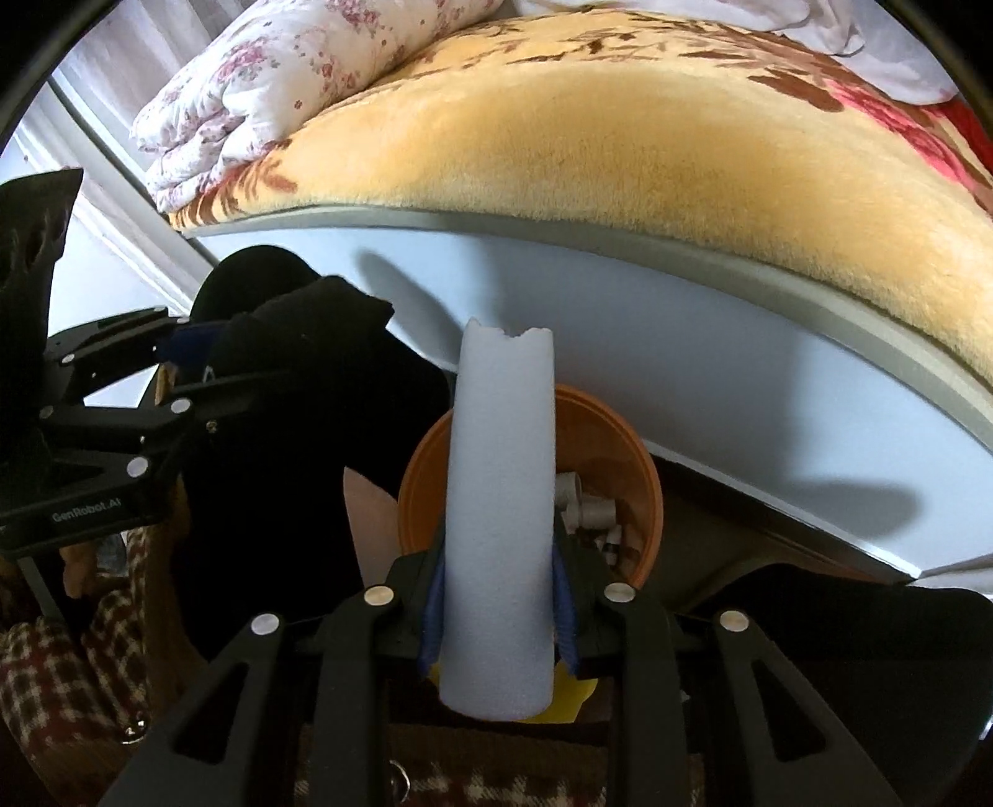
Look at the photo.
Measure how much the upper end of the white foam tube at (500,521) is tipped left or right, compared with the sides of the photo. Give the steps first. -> Ends: upper (504,320); lower (496,720)
Result: 1 deg right
